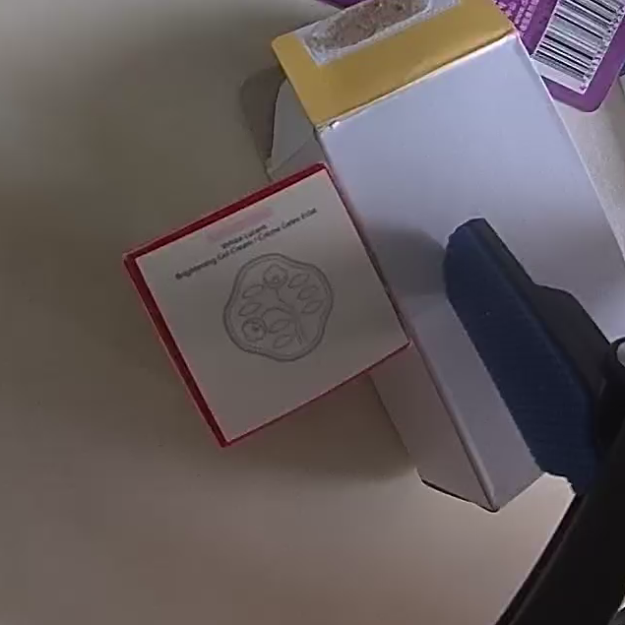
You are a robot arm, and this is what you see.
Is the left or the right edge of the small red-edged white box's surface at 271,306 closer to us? the left edge
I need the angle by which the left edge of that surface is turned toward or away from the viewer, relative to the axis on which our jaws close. toward the viewer by 5°
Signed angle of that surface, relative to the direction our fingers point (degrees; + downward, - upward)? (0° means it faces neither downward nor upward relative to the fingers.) -36
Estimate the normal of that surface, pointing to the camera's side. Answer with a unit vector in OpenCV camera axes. x=0.27, y=0.03, z=-0.96
